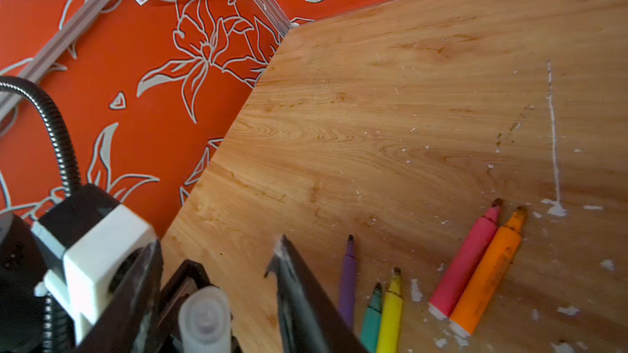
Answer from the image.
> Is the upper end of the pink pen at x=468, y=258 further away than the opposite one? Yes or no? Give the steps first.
Ends: upper x=501, y=198; lower x=435, y=317
Axis, lower to upper (right, down, forward): x=0.59, y=-0.80, z=0.14
Result: Yes
